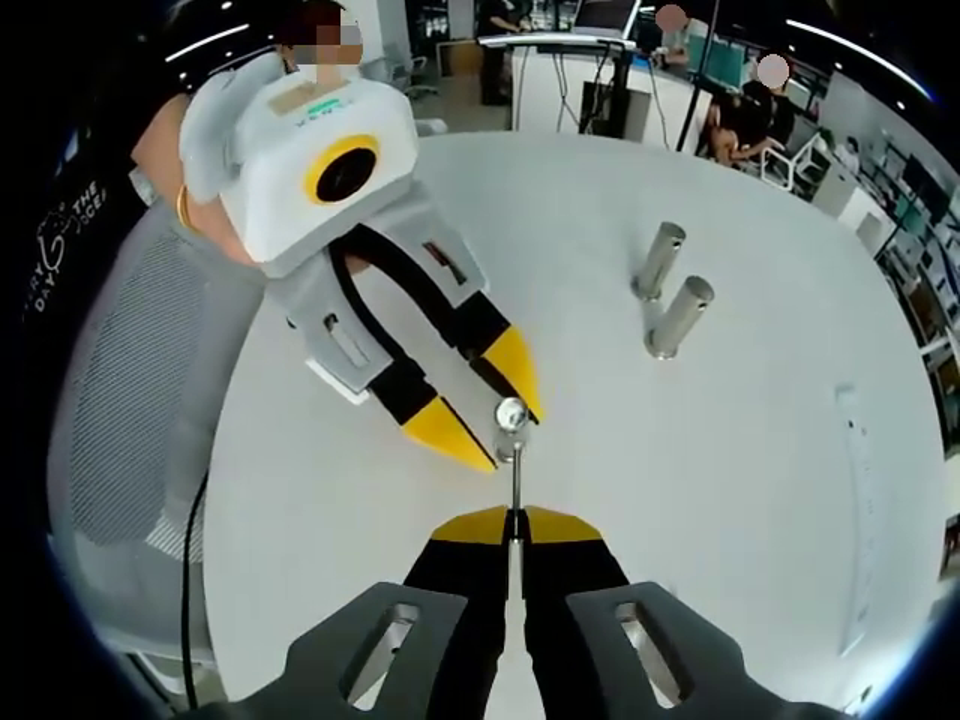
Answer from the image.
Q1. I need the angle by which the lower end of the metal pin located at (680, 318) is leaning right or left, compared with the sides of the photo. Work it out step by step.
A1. Ends: lower (652, 354); upper (706, 281)
Result: 36 degrees left

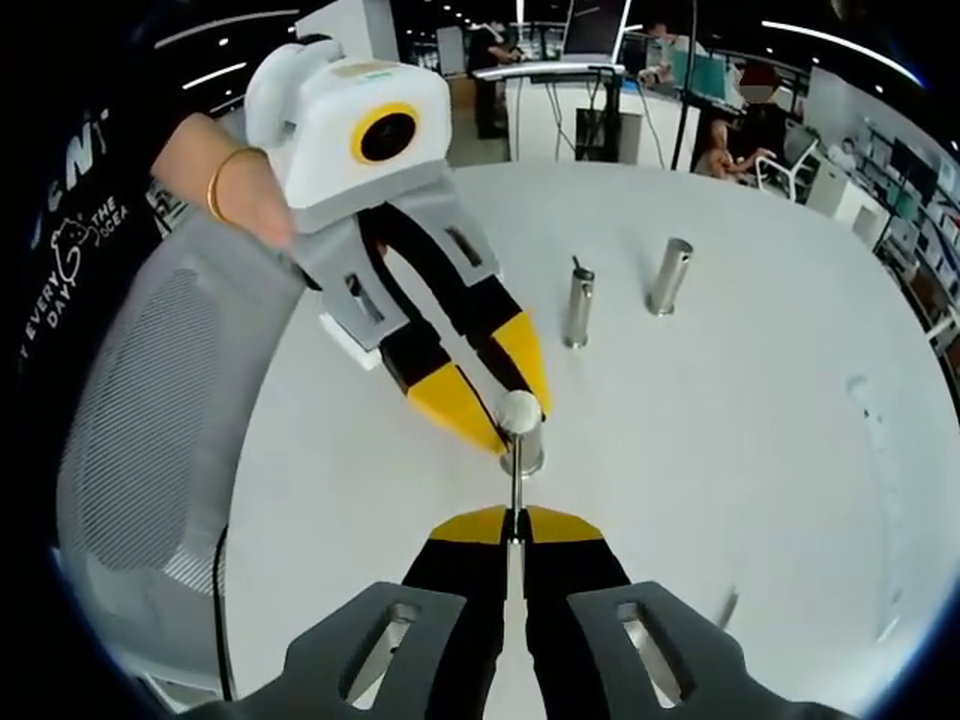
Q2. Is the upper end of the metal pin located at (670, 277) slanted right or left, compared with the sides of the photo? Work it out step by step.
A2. Ends: upper (683, 240); lower (655, 314)
Result: right

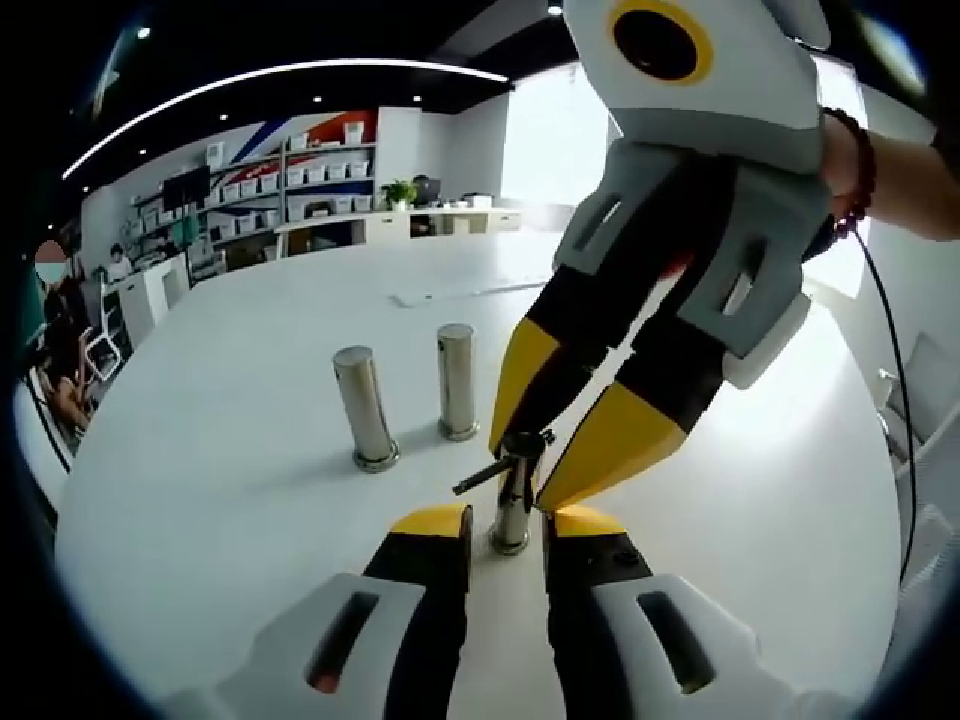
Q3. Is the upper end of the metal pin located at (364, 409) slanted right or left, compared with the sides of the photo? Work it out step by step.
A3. Ends: upper (351, 346); lower (380, 471)
Result: left

